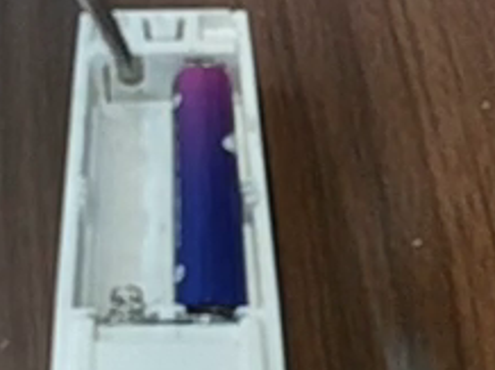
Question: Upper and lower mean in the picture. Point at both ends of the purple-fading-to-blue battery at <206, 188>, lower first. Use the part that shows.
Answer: <214, 310> and <197, 66>

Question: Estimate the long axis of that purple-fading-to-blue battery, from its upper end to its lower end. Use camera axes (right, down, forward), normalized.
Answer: (0.09, 0.82, -0.57)

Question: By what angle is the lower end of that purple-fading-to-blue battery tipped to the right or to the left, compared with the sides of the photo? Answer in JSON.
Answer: {"direction": "right", "degrees": 4}

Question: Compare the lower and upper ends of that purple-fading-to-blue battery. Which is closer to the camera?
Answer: Lower.

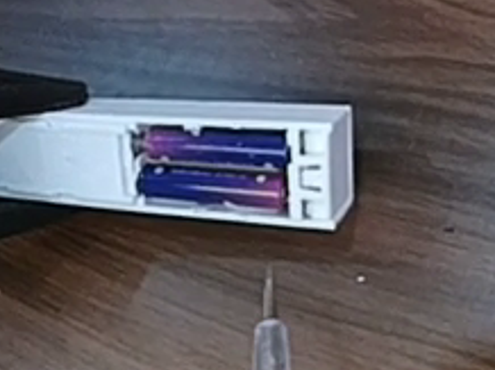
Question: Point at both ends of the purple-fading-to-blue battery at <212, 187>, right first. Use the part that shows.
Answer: <286, 195> and <139, 180>

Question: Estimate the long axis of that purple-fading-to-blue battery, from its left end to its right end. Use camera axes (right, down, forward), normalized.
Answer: (0.93, 0.09, -0.35)

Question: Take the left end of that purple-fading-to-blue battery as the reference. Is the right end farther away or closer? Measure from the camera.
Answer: Closer.

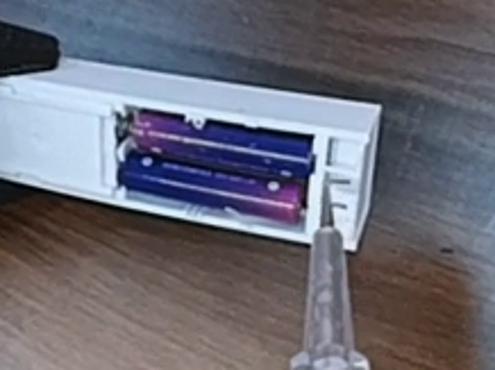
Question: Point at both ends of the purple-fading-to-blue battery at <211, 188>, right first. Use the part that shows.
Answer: <305, 206> and <118, 168>

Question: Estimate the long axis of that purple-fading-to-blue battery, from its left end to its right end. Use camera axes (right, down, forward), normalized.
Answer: (0.96, 0.19, -0.22)

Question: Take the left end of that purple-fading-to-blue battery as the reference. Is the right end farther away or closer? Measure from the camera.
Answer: Closer.

